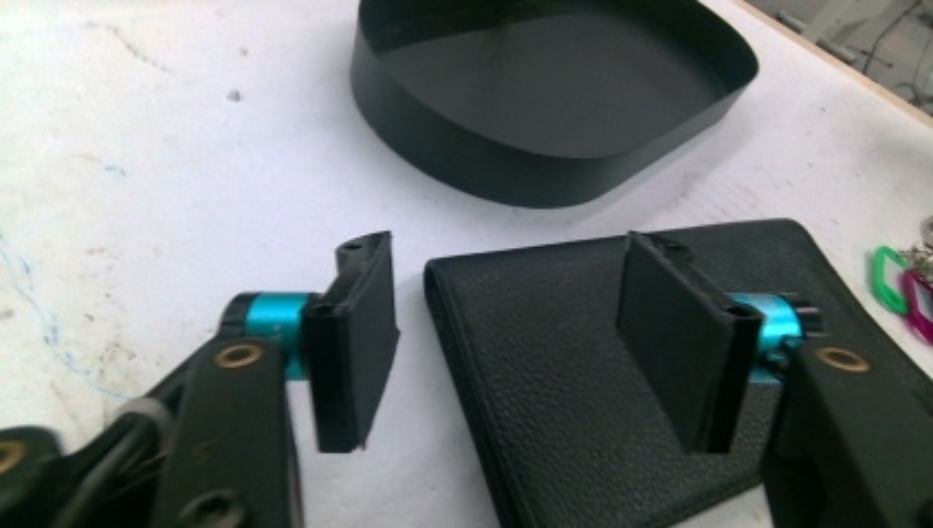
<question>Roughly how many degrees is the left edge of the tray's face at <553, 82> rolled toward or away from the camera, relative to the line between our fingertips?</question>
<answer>toward by 16°</answer>
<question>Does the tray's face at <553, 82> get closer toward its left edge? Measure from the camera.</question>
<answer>yes</answer>
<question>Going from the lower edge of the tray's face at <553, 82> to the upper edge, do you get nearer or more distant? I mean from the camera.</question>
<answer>more distant</answer>
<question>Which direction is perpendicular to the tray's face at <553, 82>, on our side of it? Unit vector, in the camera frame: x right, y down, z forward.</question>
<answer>(0.28, -0.58, -0.76)</answer>
